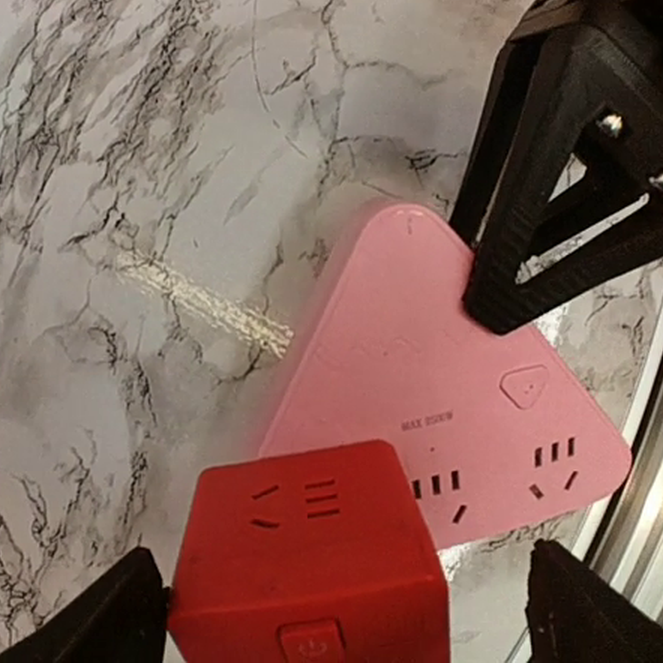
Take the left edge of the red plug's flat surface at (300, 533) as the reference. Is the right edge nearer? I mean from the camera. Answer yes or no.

Yes.

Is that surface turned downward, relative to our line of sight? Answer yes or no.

No.

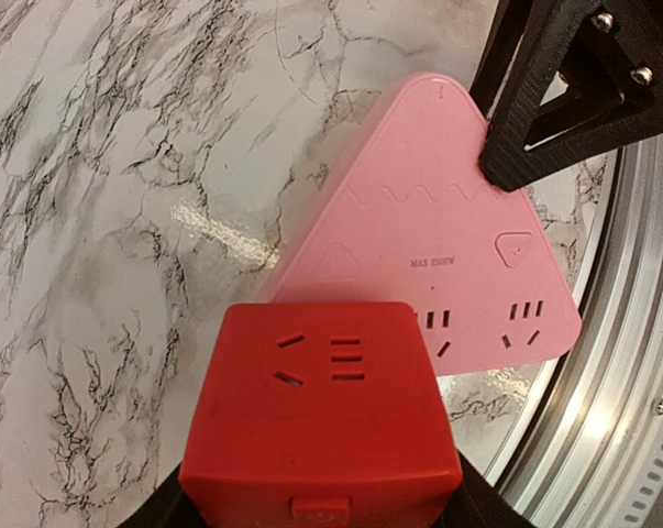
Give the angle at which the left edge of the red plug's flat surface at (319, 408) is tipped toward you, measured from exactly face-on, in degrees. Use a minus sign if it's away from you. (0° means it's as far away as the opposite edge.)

0

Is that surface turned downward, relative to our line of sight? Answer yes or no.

No.

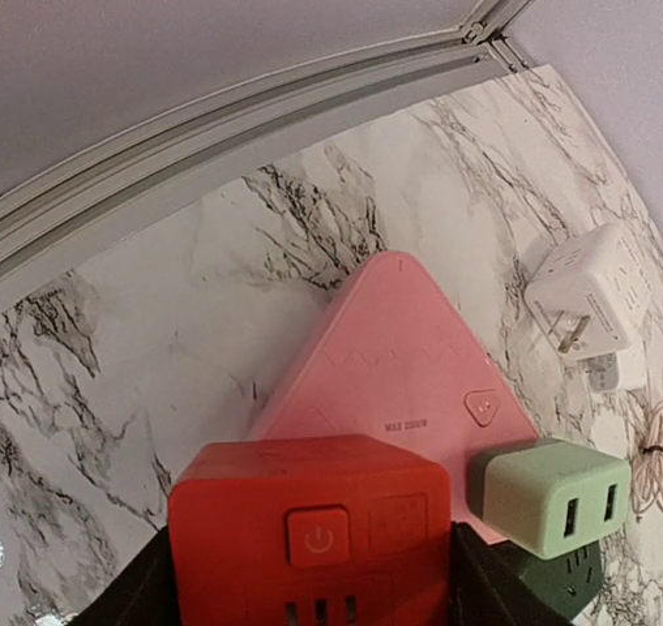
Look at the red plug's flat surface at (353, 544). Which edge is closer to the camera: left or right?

The left edge.

